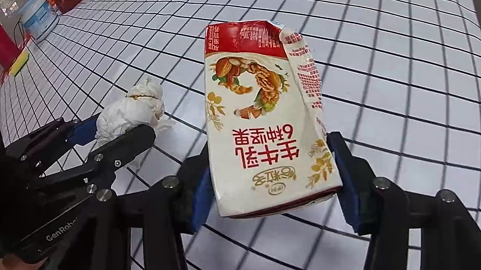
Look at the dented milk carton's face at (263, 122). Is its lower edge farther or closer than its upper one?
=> closer
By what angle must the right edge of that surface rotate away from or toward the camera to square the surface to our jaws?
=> turn it 4° toward the camera
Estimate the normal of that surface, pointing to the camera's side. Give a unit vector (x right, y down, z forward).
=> (-0.06, -0.33, -0.94)
